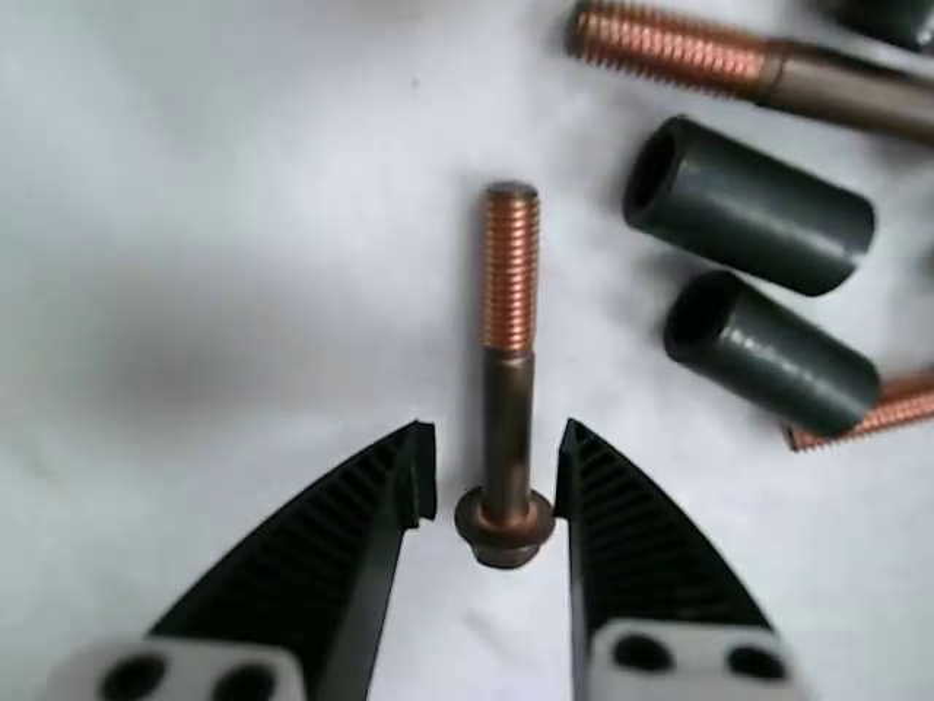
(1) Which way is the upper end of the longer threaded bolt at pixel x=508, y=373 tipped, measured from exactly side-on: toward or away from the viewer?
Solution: toward the viewer
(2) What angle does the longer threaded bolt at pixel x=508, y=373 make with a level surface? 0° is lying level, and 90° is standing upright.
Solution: 3°
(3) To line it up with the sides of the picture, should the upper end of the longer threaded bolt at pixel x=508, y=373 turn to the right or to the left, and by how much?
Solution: turn it 1° to the left
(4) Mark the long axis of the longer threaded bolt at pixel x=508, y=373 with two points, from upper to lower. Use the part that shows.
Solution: x=512, y=183 and x=504, y=567
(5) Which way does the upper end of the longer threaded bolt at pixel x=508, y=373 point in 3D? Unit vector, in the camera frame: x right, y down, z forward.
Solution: x=-0.01, y=-0.90, z=-0.44
